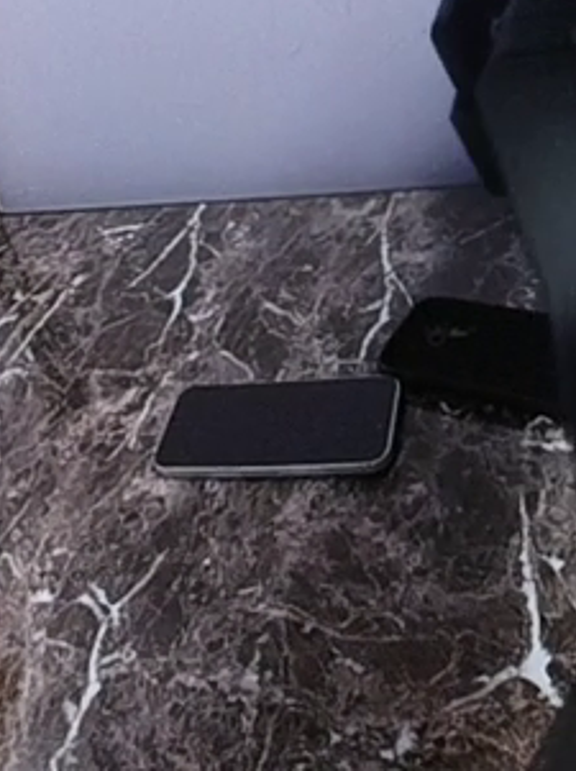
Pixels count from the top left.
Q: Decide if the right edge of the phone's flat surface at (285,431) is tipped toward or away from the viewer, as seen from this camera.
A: toward
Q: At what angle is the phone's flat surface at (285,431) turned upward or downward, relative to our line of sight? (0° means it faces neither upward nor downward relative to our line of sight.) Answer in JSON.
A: {"direction": "up", "degrees": 46}
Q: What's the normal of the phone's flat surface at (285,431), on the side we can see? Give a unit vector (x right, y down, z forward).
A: (-0.29, -0.72, -0.63)
